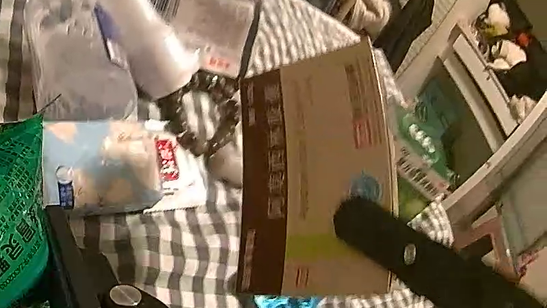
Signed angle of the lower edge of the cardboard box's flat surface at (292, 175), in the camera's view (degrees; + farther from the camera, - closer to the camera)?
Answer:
-13
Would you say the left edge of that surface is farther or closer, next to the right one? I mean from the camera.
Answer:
farther
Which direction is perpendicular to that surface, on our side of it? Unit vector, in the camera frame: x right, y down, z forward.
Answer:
(-0.48, -0.24, -0.84)
